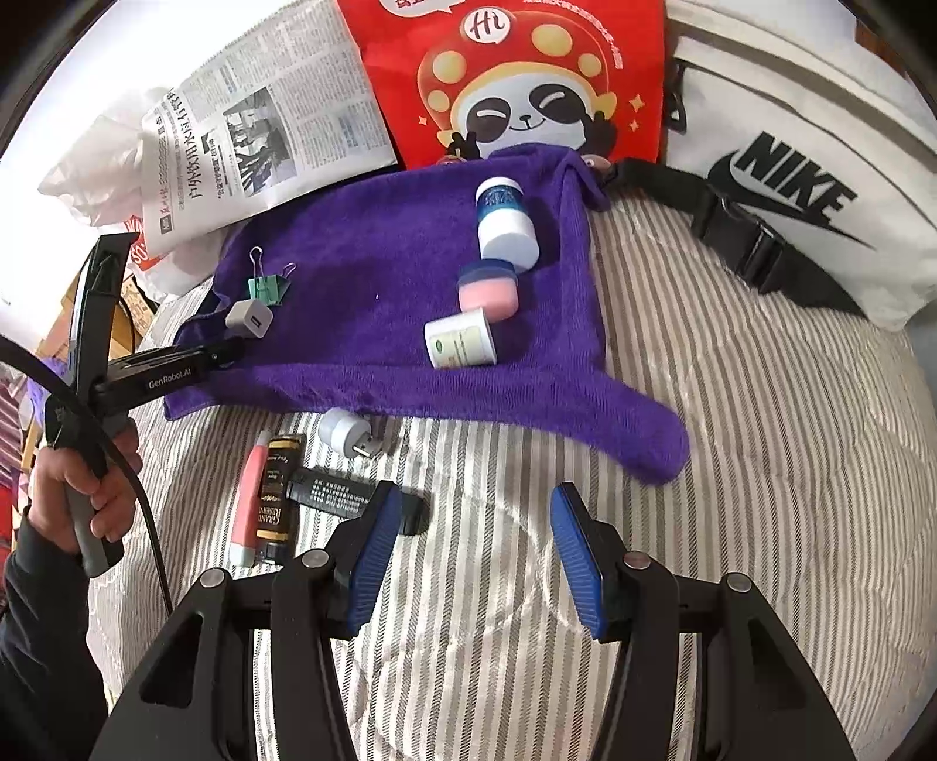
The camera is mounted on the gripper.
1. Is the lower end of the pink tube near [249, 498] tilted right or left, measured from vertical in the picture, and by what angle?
10 degrees left.
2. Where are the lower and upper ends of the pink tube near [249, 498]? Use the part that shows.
[240, 566] and [263, 429]
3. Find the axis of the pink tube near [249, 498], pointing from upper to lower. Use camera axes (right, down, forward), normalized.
[-0.02, 0.86, -0.52]
